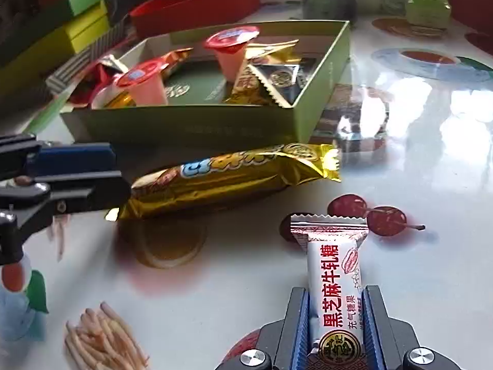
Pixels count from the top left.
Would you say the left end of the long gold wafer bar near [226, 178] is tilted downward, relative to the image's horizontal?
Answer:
Yes
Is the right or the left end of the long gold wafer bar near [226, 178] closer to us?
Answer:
Right
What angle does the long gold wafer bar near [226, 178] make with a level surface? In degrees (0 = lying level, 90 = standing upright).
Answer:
2°
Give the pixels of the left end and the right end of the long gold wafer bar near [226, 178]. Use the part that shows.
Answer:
[115, 205] and [339, 156]
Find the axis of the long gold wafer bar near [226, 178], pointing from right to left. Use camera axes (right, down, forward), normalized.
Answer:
x=-0.96, y=0.18, z=0.23
